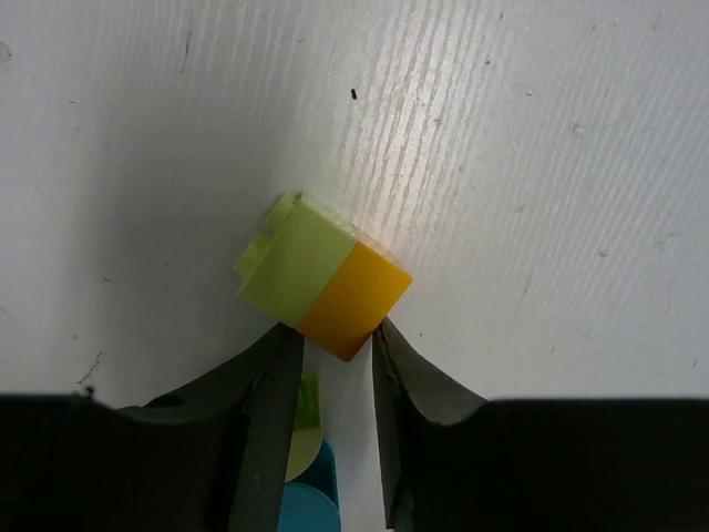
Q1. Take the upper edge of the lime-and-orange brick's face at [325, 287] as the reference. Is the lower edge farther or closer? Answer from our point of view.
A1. Farther

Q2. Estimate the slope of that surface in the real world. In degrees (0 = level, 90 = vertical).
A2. 1 deg

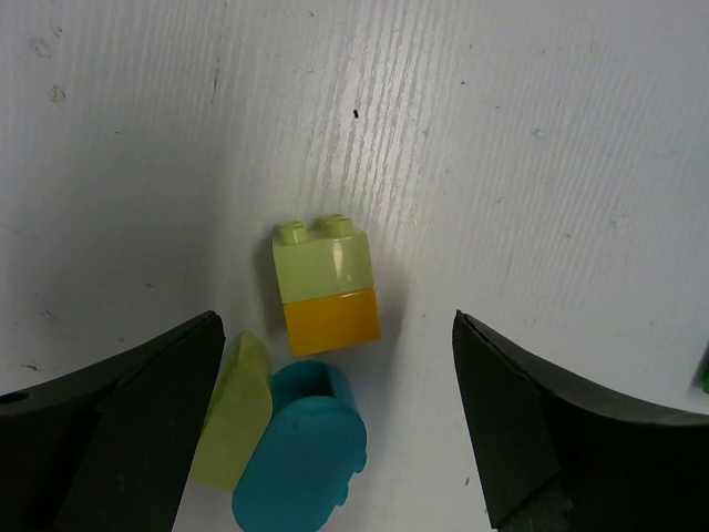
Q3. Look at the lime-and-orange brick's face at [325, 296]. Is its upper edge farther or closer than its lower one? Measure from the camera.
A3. Closer

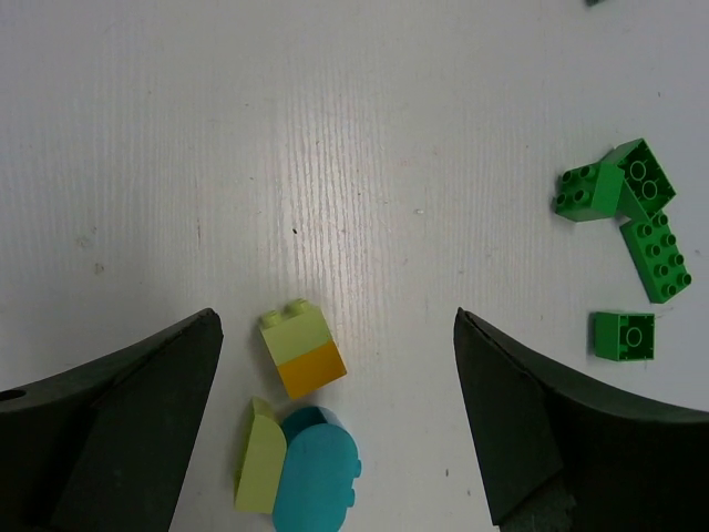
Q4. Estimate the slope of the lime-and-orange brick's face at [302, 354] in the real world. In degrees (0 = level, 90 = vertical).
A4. 1 deg

